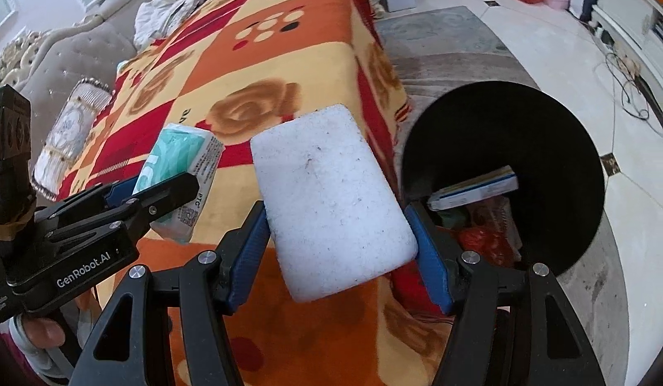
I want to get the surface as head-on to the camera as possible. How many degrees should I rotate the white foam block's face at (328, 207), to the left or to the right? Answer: turn it to the right by 10°
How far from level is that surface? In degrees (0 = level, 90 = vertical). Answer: 11°
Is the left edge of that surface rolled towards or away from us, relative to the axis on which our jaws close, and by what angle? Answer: away from us by 8°
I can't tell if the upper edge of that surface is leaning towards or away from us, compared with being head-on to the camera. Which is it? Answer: away from us
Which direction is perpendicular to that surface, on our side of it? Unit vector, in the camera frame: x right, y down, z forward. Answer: (-0.15, -0.35, -0.92)
